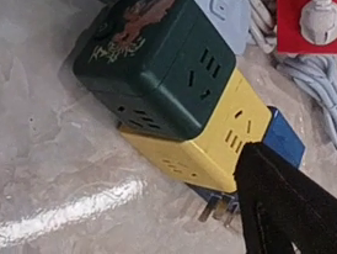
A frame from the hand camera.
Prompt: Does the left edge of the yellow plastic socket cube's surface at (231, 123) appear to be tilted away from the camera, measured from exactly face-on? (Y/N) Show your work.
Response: Normal (right, down, forward): [0.68, 0.11, -0.72]
Result: N

